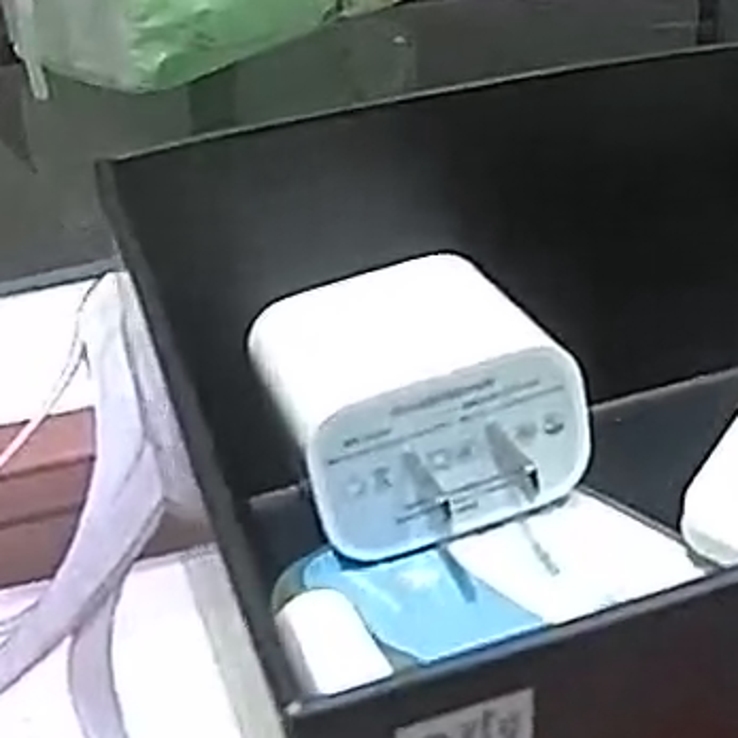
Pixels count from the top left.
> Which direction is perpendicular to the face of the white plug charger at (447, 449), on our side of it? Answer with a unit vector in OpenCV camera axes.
[0.27, 0.36, -0.90]
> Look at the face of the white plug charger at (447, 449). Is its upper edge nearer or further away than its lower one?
Nearer.
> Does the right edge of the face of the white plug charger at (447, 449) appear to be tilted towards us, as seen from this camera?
No.
